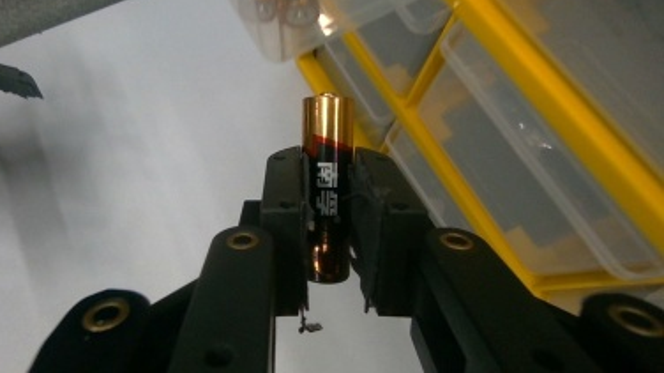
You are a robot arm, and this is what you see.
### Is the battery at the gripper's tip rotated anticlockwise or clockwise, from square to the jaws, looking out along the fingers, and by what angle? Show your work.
Ends: upper <326, 94>; lower <331, 282>
Axis, lower to upper (right, down, forward): (-0.02, -0.99, -0.10)
Fingers: (-0.11, -0.37, 0.92)
Result: 2 degrees anticlockwise

